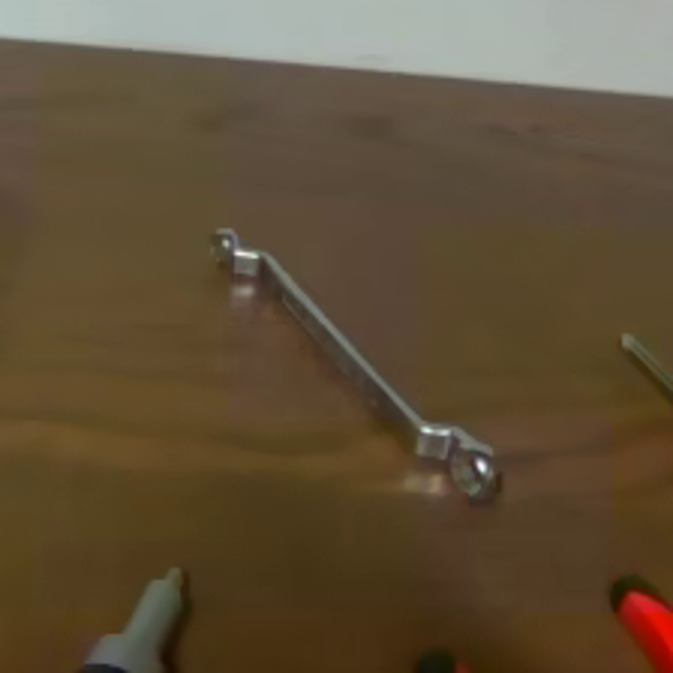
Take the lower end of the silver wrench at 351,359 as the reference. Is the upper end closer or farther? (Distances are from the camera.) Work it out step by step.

Ends: upper 222,228; lower 490,501
Axis, lower to upper (right, down, forward): [-0.57, -0.58, 0.58]
Result: farther

